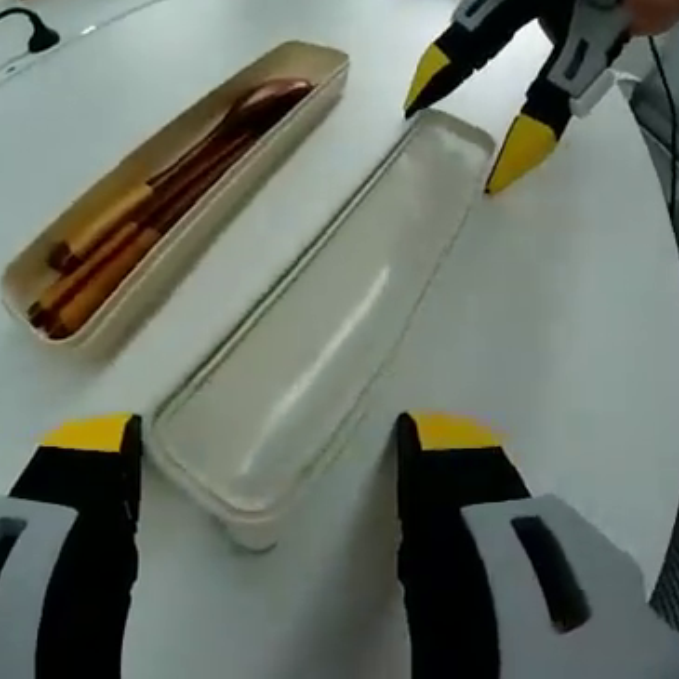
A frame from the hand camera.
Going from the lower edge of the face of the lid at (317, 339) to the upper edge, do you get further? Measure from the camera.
Yes.

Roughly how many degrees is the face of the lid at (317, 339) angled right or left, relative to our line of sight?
Right by 6°.

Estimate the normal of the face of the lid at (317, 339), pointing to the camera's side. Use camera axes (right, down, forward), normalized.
[0.14, -0.41, -0.90]

